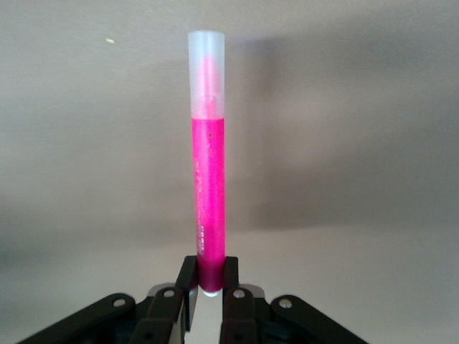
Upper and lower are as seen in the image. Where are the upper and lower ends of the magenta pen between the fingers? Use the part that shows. x=205, y=31 and x=212, y=295
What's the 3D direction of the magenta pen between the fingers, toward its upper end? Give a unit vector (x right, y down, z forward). x=0.00, y=-0.96, z=-0.28
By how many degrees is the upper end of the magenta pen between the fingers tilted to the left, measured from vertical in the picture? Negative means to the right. 2
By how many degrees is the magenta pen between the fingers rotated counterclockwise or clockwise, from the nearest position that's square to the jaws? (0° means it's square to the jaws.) 0°
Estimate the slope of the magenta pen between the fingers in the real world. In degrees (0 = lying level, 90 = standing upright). 9°
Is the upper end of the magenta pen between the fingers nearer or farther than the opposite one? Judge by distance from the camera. nearer
